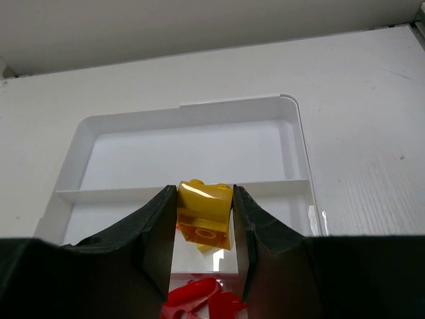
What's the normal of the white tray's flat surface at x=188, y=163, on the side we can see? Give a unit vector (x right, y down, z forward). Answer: x=-0.16, y=-0.53, z=-0.83
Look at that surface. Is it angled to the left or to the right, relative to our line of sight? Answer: left
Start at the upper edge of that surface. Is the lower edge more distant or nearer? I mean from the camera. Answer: nearer
